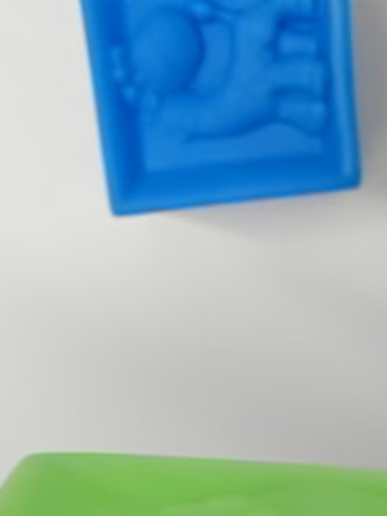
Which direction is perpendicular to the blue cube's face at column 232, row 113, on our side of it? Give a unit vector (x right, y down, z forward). (-0.10, 0.05, -0.99)
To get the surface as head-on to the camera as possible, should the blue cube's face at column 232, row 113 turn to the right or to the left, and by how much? turn it to the right by 4 degrees
